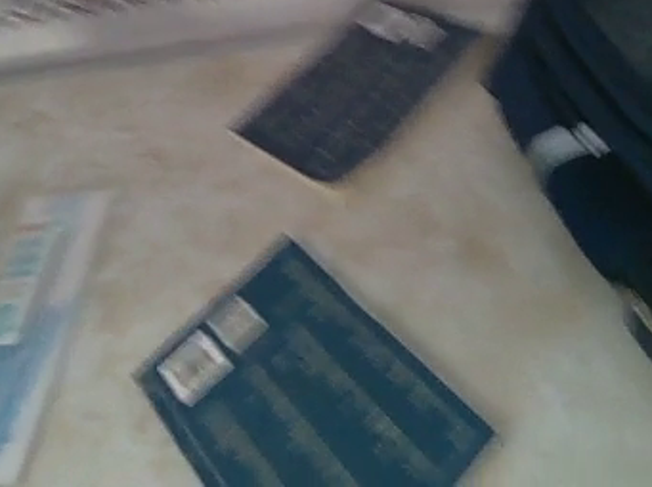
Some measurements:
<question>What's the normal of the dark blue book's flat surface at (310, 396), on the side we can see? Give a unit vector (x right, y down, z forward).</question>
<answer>[-0.31, -0.52, -0.79]</answer>
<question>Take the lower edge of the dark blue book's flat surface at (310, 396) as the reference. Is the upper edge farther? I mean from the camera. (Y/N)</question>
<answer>Y</answer>
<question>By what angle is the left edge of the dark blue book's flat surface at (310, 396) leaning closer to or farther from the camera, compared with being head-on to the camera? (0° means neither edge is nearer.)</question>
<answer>farther by 20°</answer>
